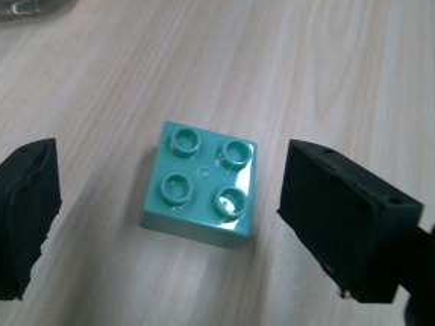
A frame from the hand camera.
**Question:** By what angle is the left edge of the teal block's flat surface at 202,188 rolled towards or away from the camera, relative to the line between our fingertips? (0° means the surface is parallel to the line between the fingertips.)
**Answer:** towards the camera by 4°

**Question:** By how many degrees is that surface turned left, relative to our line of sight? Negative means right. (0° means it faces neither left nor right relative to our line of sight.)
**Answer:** -14

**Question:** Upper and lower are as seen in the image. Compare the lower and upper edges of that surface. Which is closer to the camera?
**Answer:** the lower edge

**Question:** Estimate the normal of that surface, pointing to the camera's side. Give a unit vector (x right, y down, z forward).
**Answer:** [0.27, -0.42, -0.87]

